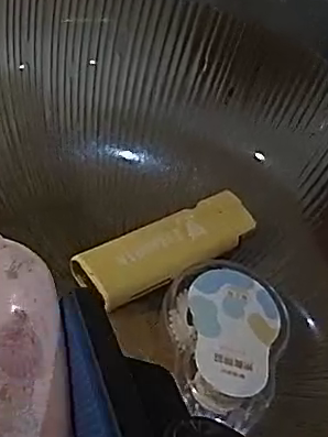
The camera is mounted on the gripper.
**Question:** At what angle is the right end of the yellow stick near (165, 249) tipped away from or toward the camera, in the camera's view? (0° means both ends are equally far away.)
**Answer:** 36 degrees away from the camera.

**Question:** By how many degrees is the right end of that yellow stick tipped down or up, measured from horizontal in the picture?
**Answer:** 26 degrees up.

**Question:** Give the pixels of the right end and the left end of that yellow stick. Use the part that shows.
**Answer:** (249, 207) and (80, 289)

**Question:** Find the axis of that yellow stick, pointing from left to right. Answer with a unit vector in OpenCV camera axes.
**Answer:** (0.74, -0.32, 0.59)

